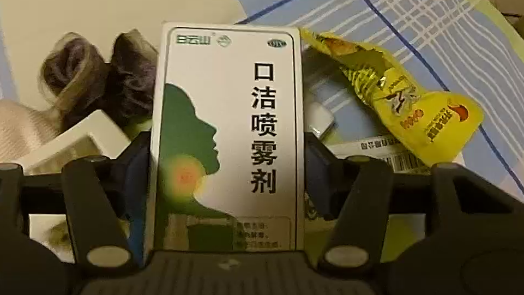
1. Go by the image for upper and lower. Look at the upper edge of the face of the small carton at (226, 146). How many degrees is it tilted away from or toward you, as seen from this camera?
12° away.
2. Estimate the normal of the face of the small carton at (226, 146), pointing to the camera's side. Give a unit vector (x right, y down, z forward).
x=0.07, y=-0.21, z=-0.98
